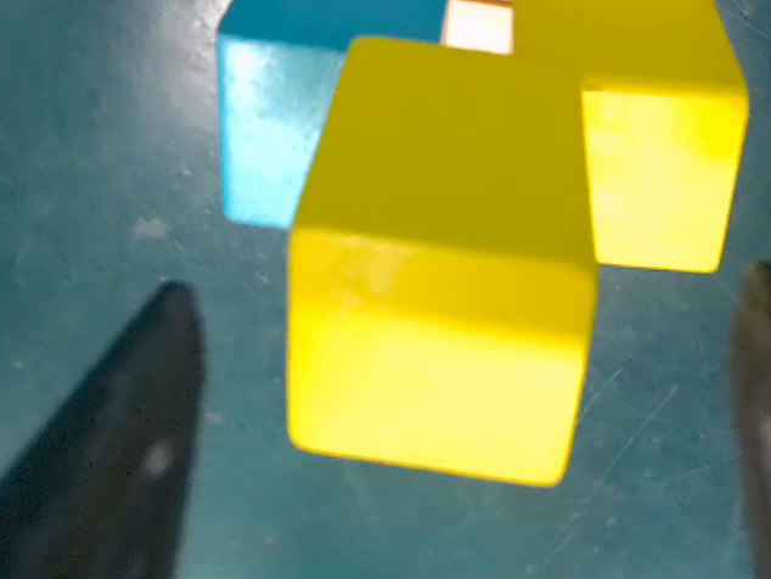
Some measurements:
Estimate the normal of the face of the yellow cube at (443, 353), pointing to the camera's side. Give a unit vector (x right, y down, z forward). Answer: x=-0.15, y=0.72, z=-0.68
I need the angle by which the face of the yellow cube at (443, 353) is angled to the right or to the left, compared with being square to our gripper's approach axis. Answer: 6° to the left.
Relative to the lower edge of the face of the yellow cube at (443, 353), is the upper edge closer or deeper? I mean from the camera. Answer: Closer.
